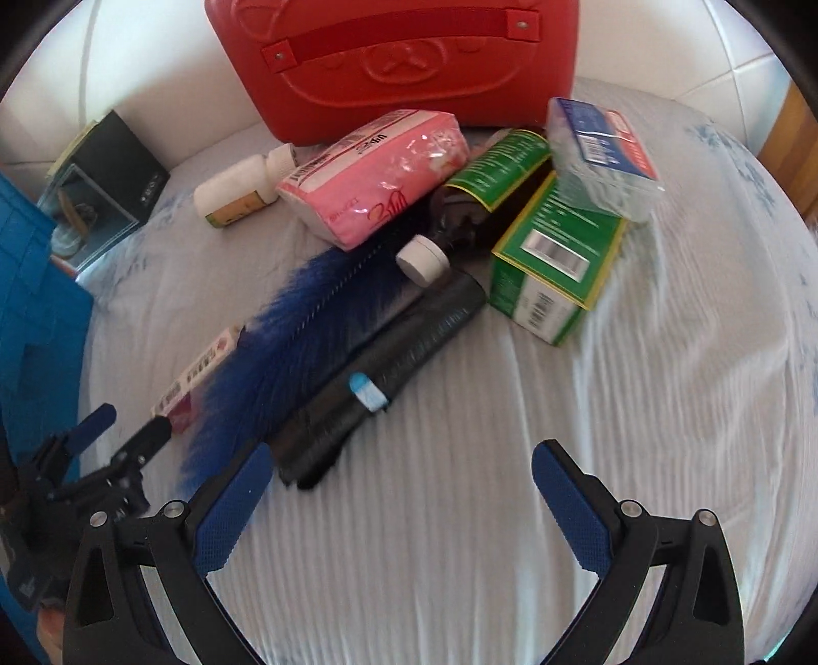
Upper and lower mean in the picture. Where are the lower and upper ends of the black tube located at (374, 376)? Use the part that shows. (279, 477) and (470, 276)
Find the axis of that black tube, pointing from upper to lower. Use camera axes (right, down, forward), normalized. (-0.68, 0.71, -0.18)
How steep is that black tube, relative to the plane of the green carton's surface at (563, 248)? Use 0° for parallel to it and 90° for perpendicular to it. 2 deg
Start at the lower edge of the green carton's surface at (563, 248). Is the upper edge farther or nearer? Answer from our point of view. farther
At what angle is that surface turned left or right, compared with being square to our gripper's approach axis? 11 deg left
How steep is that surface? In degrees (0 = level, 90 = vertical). 1 deg
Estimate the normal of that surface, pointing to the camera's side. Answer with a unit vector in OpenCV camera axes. (-0.15, -0.34, -0.93)
